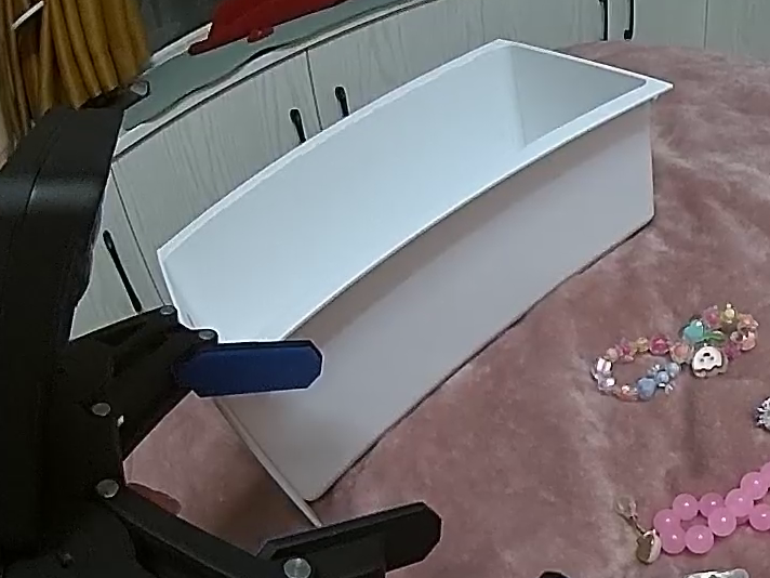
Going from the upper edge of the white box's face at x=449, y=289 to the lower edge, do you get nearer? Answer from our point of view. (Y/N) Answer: N
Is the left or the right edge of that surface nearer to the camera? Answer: Left.
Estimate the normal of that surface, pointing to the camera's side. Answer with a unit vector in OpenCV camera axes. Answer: x=0.49, y=0.42, z=-0.77
